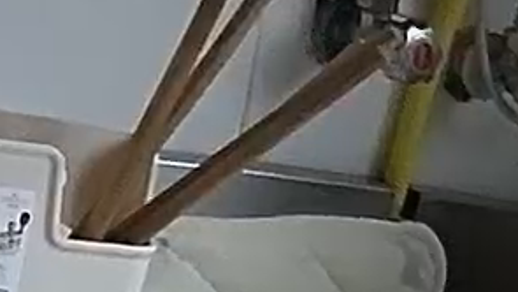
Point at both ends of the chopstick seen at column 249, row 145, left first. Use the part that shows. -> column 111, row 248 and column 385, row 43
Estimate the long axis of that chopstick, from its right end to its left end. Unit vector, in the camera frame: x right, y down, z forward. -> (-0.77, 0.57, 0.28)
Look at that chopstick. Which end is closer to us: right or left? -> the right end
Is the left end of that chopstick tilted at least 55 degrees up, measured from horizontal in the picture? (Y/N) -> N
